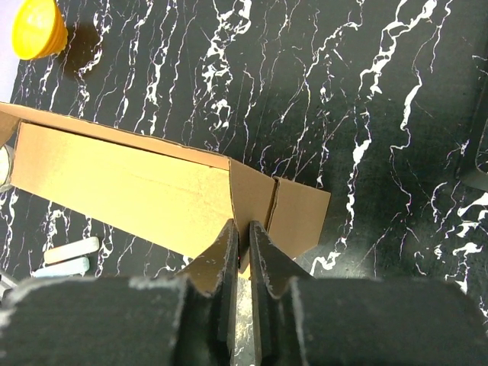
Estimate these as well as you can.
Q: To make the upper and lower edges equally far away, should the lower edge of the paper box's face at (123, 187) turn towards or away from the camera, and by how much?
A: 0 deg
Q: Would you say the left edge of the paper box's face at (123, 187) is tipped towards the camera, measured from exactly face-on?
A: no
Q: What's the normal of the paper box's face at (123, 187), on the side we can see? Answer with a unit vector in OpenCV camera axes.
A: [-0.43, -0.01, -0.90]
